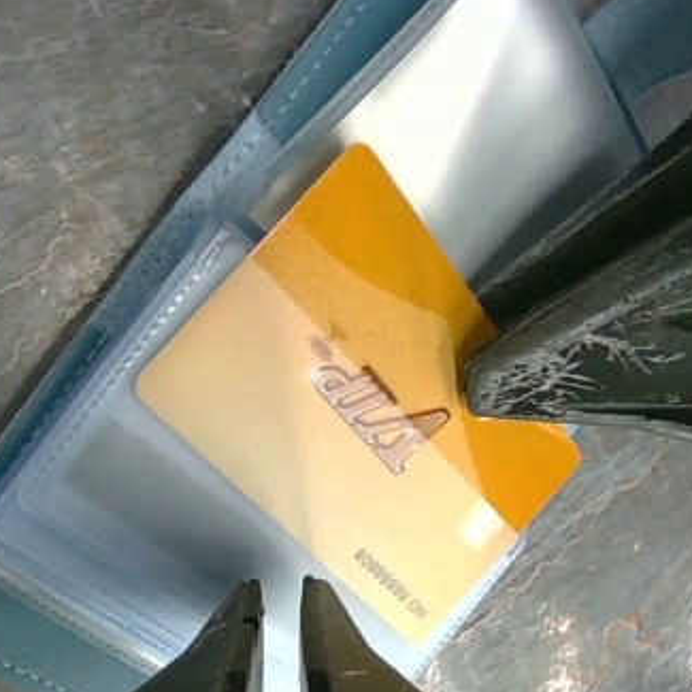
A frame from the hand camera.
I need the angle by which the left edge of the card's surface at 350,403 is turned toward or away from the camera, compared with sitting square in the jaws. 24° toward the camera
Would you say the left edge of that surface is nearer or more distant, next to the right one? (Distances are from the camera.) nearer
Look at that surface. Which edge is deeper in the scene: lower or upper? the lower edge
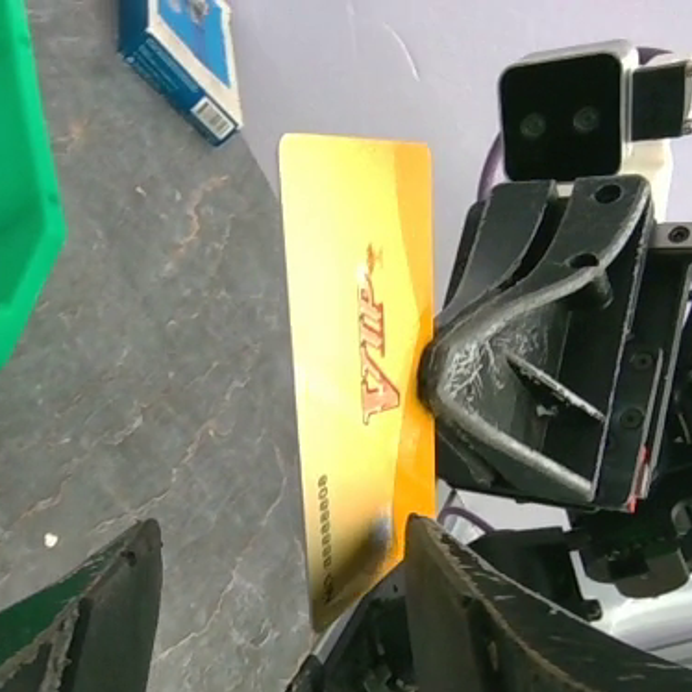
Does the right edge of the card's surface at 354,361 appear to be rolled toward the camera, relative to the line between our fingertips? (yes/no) no
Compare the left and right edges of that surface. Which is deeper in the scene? the right edge
